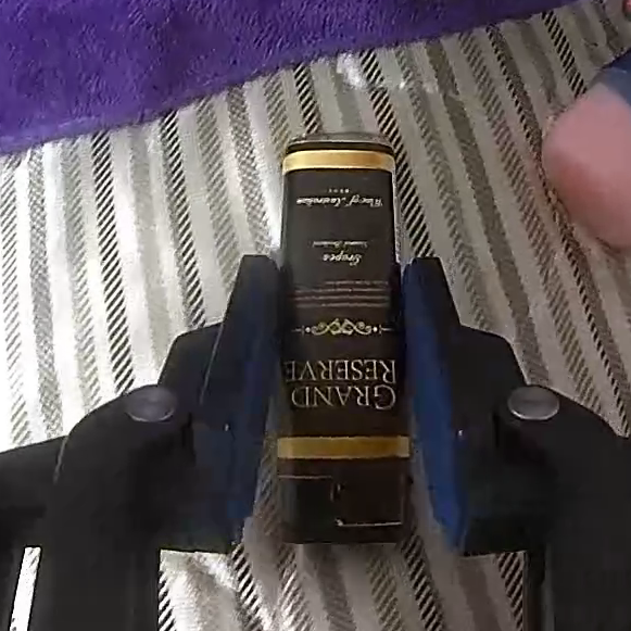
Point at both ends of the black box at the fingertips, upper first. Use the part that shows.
(340, 136) and (350, 544)

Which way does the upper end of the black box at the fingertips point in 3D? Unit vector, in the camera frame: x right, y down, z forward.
x=-0.01, y=-0.98, z=0.19

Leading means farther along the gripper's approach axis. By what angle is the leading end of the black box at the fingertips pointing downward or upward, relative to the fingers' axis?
Up by 46 degrees.

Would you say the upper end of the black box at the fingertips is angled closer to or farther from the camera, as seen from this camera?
Farther.

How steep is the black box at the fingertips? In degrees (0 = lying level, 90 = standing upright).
0 degrees.

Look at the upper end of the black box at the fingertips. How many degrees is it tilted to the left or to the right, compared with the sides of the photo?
Left by 1 degree.

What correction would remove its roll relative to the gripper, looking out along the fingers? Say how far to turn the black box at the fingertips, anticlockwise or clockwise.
Turn it clockwise by 2 degrees.

